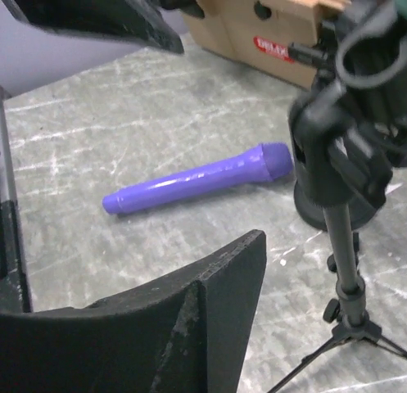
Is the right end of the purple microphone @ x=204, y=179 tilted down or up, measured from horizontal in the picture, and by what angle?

Up by 16°.

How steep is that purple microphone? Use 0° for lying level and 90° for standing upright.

5°.

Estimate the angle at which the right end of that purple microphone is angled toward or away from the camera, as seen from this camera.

Toward by 20°.

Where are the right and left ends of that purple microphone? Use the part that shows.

x=290, y=155 and x=103, y=208

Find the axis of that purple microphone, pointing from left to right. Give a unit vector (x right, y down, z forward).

(0.90, -0.27, -0.35)

